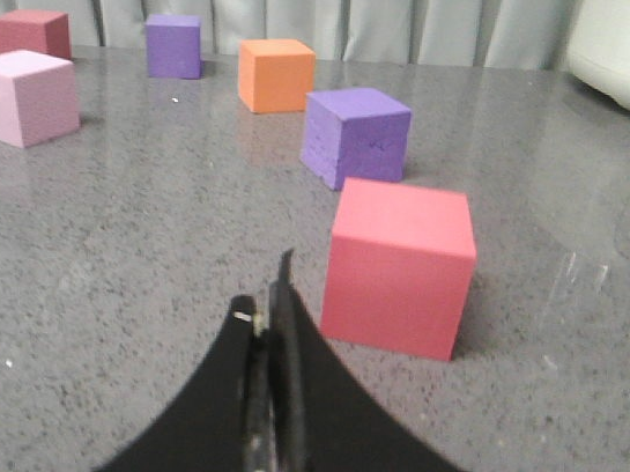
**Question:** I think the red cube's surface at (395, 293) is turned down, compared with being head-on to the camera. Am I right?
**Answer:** Yes.

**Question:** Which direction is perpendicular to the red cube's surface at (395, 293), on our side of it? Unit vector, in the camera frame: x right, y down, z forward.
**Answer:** (-0.15, 0.51, -0.85)

